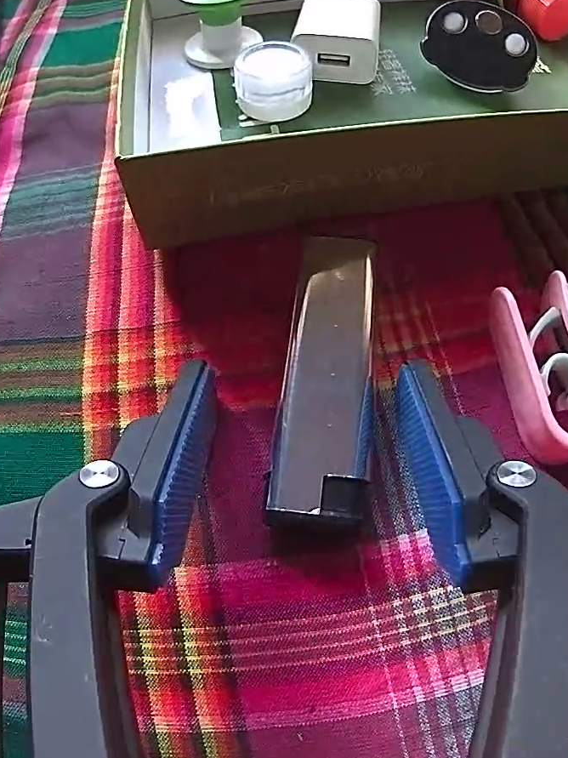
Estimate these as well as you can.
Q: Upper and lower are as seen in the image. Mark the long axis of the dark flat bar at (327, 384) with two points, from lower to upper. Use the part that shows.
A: (311, 530) and (340, 238)
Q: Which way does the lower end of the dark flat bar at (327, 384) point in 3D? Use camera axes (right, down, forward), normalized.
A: (-0.13, 0.89, -0.43)
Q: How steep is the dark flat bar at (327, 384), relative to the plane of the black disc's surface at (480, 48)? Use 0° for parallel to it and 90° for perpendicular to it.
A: 35°
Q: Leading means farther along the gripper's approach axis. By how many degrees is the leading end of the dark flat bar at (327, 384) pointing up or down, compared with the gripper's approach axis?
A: Up by 33°
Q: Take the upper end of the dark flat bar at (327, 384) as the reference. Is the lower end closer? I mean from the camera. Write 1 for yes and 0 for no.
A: 1
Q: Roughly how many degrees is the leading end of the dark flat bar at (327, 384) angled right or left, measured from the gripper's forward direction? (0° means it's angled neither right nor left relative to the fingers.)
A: Right by 8°
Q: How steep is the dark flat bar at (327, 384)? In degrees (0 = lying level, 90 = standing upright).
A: 5°
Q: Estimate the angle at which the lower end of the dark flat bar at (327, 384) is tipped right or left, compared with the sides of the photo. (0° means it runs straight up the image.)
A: Left by 6°
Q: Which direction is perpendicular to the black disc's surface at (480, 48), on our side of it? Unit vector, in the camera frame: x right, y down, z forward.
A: (-0.22, 0.13, -0.97)
